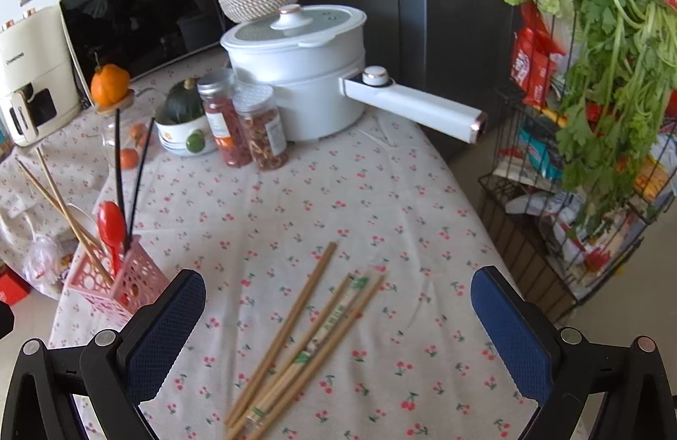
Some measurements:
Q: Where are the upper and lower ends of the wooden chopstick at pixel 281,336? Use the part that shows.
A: 334,242 and 228,426
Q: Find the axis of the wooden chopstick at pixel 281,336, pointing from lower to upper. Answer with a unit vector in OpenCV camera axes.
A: x=0.40, y=-0.71, z=0.58
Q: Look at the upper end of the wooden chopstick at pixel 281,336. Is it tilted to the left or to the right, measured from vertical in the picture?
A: Right
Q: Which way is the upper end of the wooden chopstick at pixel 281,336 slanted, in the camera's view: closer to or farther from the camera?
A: Farther
